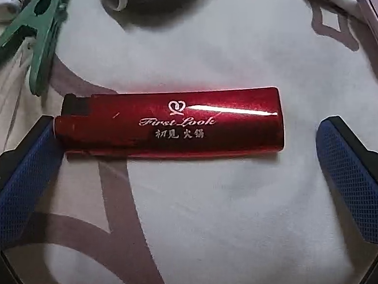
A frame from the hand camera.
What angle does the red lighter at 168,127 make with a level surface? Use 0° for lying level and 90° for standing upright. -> 3°
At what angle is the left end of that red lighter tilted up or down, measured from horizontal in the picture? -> 4° down
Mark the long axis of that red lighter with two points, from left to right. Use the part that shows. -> 54,129 and 283,115
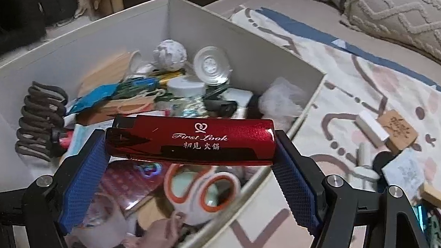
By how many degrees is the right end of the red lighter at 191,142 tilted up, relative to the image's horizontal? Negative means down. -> -3
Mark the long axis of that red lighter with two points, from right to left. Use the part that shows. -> 276,144 and 105,134
